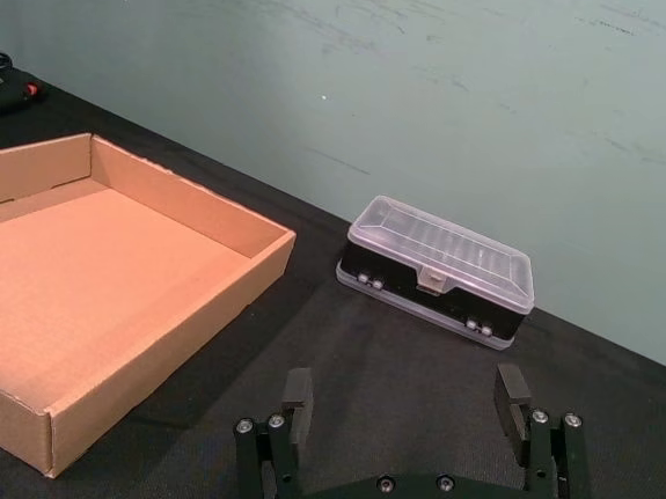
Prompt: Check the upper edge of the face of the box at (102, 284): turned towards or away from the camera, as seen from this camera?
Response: Away from the camera.

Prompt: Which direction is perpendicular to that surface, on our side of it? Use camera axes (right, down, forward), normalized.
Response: x=0.28, y=-0.81, z=-0.51

